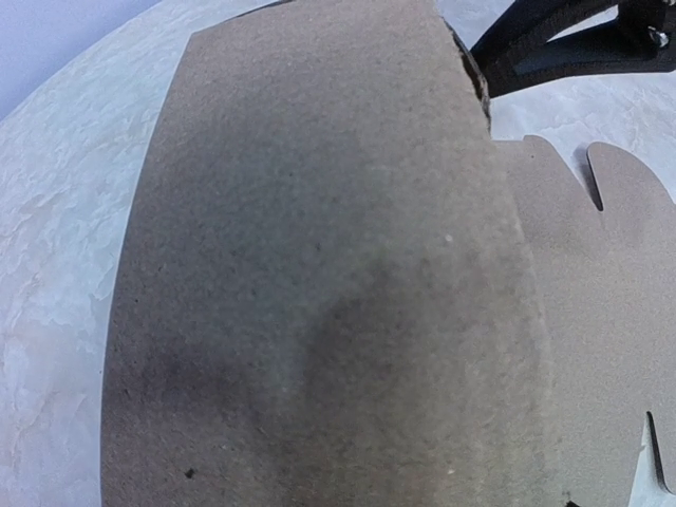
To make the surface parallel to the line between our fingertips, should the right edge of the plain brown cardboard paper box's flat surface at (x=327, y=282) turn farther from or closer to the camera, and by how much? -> Turn it 10 deg farther from the camera
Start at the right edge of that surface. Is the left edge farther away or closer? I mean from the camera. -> Farther away
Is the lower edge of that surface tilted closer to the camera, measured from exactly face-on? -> Yep
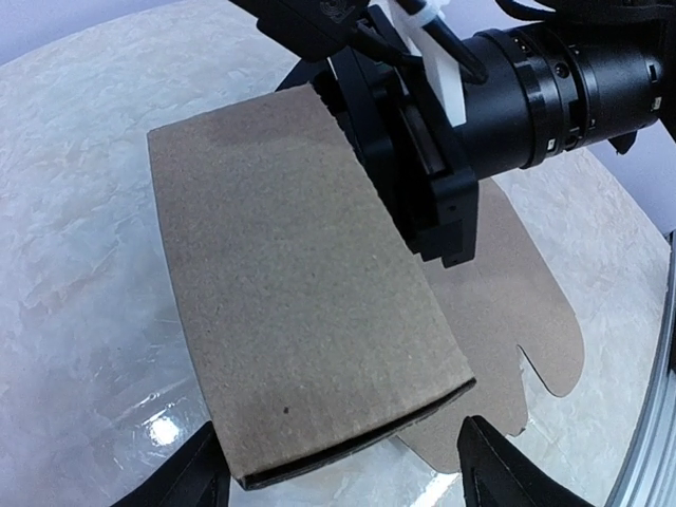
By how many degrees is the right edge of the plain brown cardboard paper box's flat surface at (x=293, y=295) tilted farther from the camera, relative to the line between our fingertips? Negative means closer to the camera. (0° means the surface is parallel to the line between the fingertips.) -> 3
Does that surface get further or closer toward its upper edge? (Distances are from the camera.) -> Further
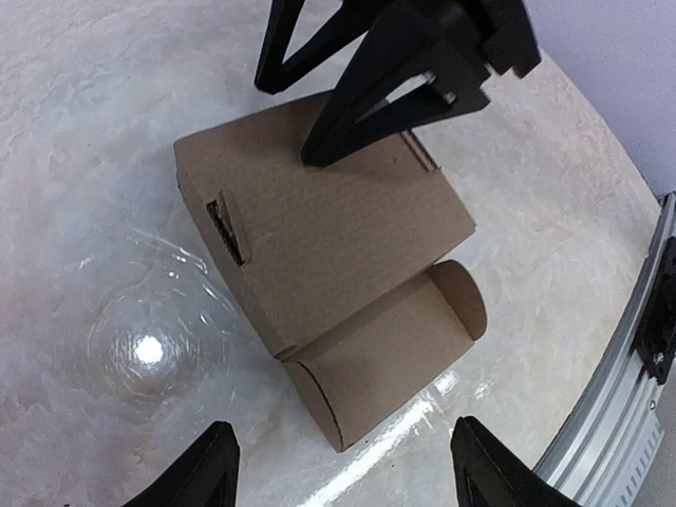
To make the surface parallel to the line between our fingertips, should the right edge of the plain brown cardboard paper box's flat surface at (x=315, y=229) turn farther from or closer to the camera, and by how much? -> Turn it 17 deg closer to the camera
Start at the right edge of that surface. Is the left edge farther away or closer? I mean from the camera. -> Closer
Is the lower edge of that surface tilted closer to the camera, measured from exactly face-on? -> Yep
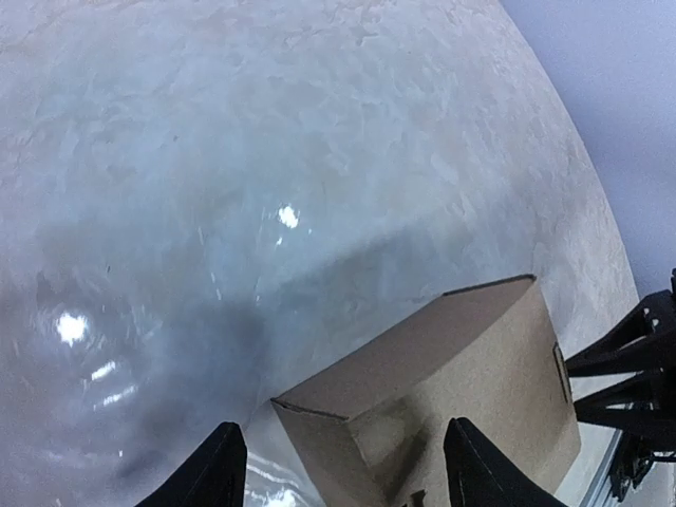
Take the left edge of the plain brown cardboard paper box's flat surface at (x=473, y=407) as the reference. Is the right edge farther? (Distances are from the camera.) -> Yep
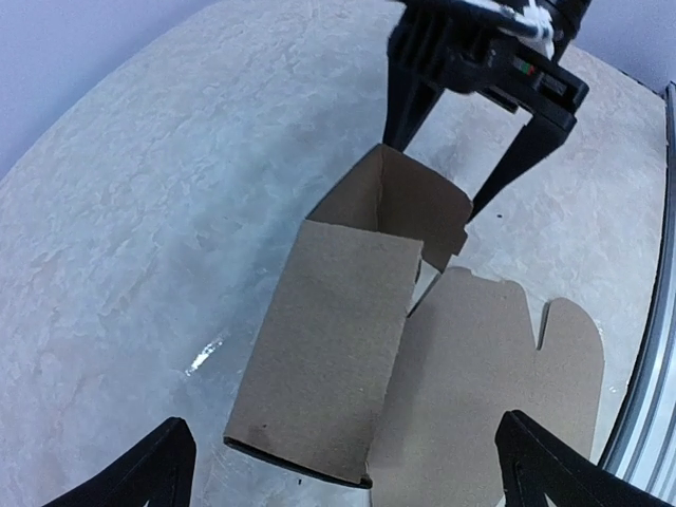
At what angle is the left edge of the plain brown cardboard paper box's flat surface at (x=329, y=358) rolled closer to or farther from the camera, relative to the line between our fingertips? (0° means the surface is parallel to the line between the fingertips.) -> 3 deg farther
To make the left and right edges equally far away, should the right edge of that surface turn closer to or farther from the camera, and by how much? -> Turn it 6 deg farther from the camera
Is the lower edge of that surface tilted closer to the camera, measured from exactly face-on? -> Yep
